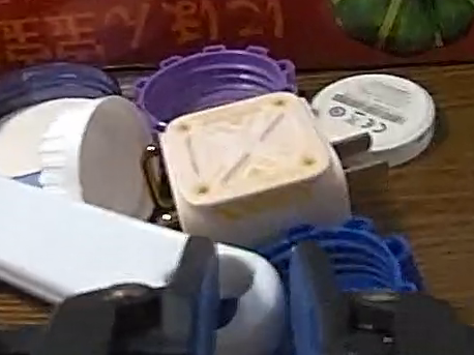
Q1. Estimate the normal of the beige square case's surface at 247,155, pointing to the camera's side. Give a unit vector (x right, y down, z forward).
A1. (-0.16, -0.73, -0.67)

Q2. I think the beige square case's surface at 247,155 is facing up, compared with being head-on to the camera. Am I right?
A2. yes

